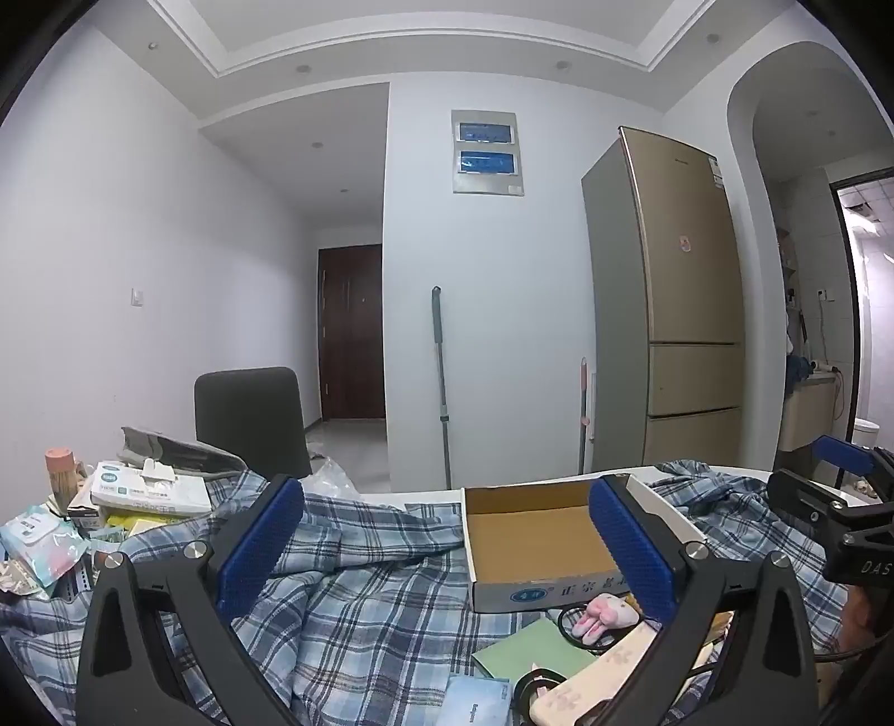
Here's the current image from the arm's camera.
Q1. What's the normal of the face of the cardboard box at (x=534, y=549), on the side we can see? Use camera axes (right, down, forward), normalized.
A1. x=0.00, y=-1.00, z=-0.10

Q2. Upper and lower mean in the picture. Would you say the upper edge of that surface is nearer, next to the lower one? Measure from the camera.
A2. No

